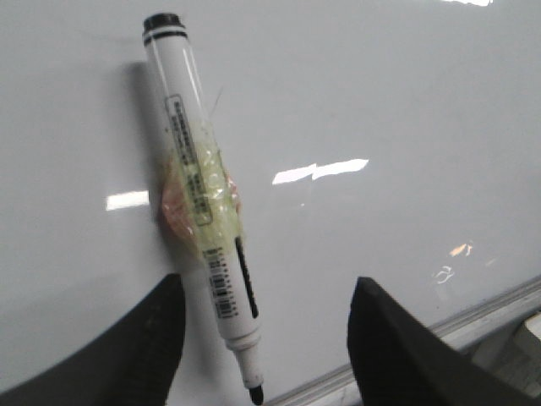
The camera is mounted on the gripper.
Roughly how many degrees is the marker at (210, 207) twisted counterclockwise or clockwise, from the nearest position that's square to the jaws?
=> Counterclockwise by 17°
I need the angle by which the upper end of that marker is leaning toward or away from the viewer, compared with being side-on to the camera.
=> Toward the viewer by 4°
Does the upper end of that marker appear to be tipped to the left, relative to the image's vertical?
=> Yep
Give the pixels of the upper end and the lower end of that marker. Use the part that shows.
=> (160, 13) and (259, 404)
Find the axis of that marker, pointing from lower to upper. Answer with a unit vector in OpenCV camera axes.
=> (-0.24, -0.97, -0.08)
